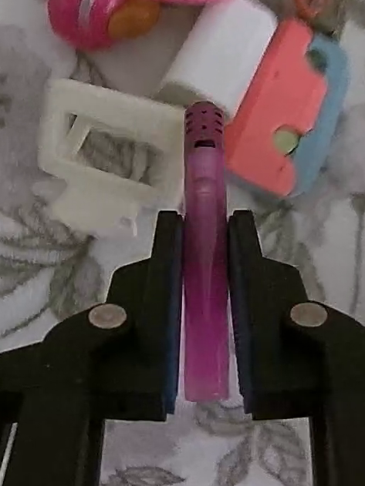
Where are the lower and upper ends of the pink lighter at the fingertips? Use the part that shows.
(203, 401) and (205, 102)
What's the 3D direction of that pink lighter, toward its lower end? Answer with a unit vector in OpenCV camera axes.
[-0.02, 0.99, -0.16]
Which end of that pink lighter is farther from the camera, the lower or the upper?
Upper
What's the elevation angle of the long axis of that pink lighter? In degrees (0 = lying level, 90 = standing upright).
11°
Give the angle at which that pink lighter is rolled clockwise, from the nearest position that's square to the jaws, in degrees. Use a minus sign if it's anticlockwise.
1
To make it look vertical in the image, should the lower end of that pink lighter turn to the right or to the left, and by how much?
0°
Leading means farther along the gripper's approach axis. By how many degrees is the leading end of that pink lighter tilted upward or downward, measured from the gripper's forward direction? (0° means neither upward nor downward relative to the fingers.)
48° up
